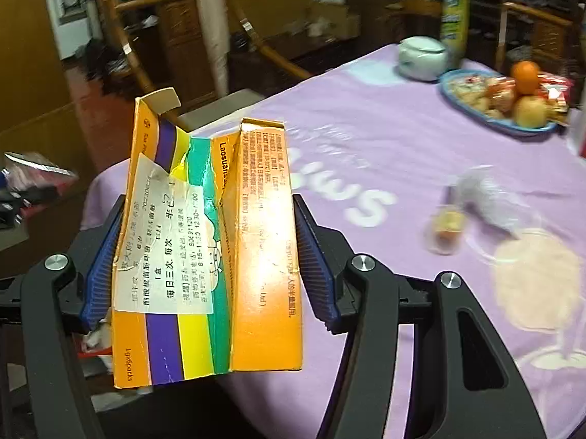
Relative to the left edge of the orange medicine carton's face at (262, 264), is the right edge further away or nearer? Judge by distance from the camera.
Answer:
further away
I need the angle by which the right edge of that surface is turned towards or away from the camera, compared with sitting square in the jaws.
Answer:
away from the camera by 4 degrees
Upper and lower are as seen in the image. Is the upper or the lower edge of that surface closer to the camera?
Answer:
the lower edge
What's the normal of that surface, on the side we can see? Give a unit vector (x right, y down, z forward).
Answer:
(0.27, -0.49, -0.83)
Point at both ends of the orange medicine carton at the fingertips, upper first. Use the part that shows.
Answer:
(251, 117) and (268, 372)
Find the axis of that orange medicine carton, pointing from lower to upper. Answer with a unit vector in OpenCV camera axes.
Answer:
(-0.13, -0.87, 0.48)
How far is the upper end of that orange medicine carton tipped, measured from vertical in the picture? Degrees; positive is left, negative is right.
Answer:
4
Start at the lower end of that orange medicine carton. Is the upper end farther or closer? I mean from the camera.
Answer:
farther
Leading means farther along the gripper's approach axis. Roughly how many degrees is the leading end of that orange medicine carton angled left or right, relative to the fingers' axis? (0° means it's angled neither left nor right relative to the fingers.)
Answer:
right by 1 degree
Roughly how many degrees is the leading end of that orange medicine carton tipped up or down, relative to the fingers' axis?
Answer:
up by 28 degrees
